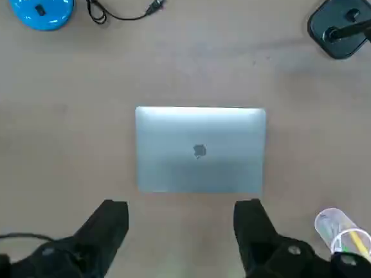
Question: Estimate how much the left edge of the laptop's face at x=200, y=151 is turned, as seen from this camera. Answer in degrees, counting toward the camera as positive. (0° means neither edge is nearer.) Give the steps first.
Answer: Normal (right, down, forward): (-0.09, 0.24, -0.97)
Result: -2

